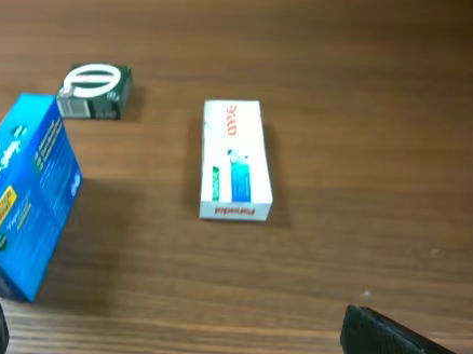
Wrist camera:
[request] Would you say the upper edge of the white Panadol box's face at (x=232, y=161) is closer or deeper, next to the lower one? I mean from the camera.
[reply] Deeper
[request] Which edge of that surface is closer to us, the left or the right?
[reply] Left
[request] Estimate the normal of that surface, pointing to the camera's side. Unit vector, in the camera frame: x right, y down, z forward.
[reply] [0.12, -0.66, -0.74]
